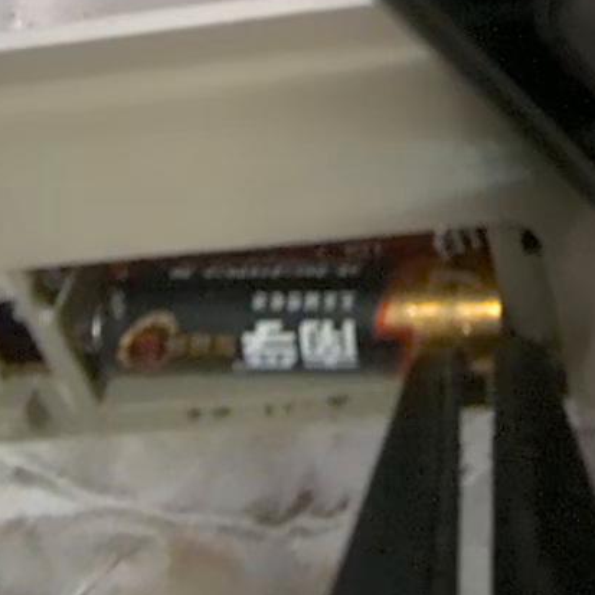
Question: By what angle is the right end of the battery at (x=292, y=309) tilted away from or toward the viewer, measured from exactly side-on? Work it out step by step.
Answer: Ends: right (x=500, y=290); left (x=67, y=330)
Axis, left to right (right, down, forward): [0.93, -0.04, -0.36]
Result: 22 degrees toward.

